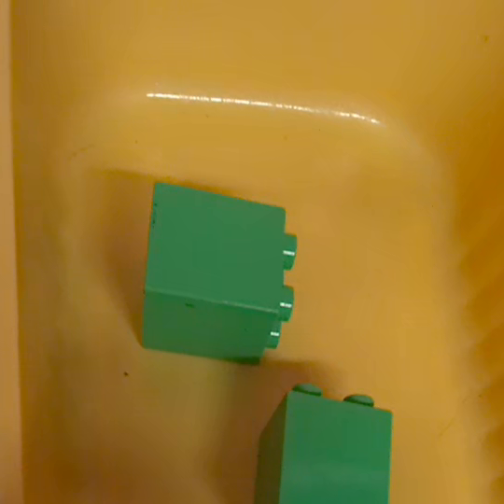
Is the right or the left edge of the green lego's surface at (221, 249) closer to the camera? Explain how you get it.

Normal (right, down, forward): (0.18, -0.53, -0.83)
Result: left

